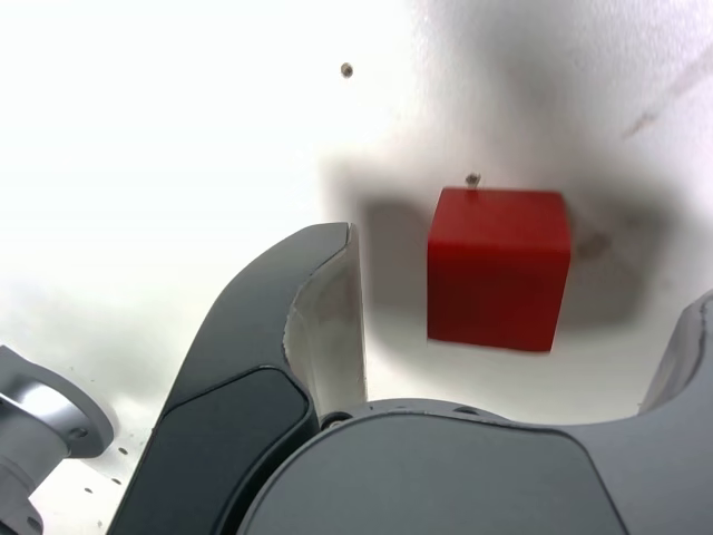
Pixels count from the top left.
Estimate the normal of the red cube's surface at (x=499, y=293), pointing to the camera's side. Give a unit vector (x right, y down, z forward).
[-0.27, 0.50, -0.82]
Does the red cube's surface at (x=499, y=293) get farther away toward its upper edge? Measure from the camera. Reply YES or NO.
NO
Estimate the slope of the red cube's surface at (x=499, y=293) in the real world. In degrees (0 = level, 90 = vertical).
3 deg
